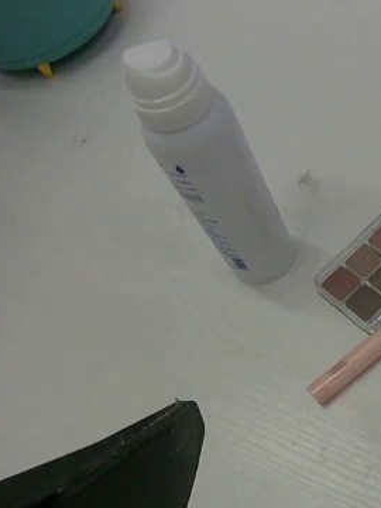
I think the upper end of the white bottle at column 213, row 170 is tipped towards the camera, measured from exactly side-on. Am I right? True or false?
true
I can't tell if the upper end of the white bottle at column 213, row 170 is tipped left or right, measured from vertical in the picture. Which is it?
left
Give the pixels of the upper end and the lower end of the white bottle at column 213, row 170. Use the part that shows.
column 146, row 40 and column 270, row 282
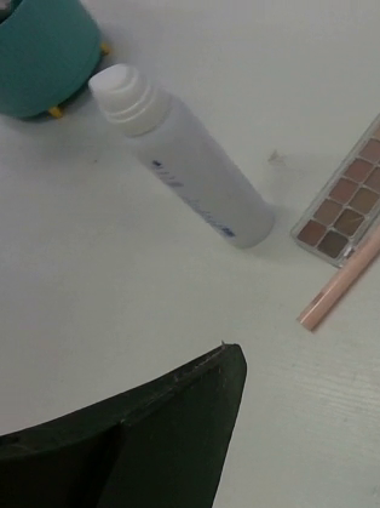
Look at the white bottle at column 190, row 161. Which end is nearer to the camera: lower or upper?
upper
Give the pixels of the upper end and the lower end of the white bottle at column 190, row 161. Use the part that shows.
column 104, row 67 and column 262, row 239
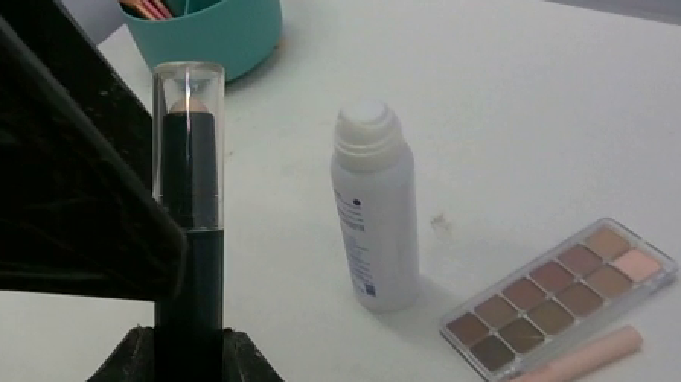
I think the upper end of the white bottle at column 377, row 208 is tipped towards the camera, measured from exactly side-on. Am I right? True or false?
true
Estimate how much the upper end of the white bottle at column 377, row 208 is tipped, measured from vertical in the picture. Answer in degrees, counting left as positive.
7
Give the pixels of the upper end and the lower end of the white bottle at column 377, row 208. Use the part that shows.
column 363, row 103 and column 391, row 311
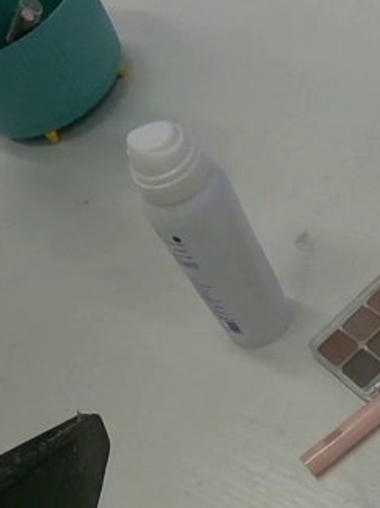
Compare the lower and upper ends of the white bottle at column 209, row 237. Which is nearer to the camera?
upper
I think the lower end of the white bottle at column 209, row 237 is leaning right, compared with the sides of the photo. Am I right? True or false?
true
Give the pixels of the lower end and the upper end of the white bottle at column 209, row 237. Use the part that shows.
column 270, row 342 and column 144, row 124
